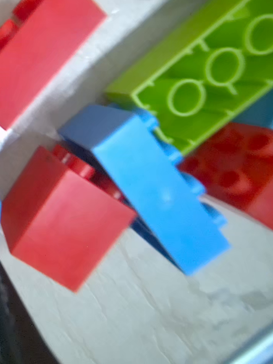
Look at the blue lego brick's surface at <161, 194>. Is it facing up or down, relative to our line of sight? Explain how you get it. Normal (right, down, forward): (0.53, 0.36, -0.77)
Result: Down.
